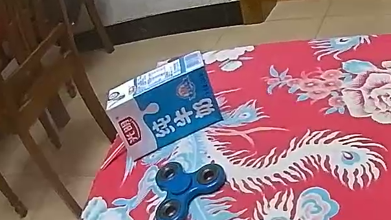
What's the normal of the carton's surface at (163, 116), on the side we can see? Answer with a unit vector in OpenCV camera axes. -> [0.13, 0.48, -0.87]
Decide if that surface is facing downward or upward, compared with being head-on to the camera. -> Down.
